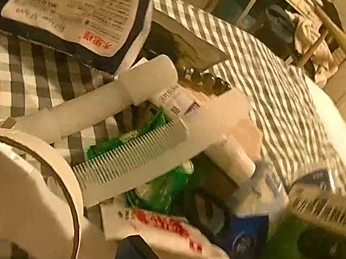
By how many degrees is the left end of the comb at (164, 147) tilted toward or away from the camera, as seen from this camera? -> toward the camera by 30°
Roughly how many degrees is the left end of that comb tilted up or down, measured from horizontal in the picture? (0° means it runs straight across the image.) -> down by 29°
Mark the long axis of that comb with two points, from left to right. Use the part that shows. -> (78, 192) and (246, 98)
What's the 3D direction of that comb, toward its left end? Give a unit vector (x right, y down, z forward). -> [-0.77, 0.40, -0.50]
